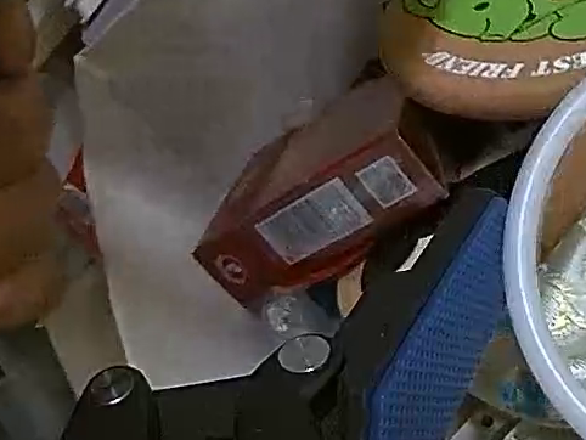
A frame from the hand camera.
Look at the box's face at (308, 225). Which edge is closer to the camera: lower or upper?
Upper

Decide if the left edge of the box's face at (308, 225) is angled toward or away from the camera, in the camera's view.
Away

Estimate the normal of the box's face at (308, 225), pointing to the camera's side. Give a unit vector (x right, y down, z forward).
x=-0.39, y=0.50, z=-0.77

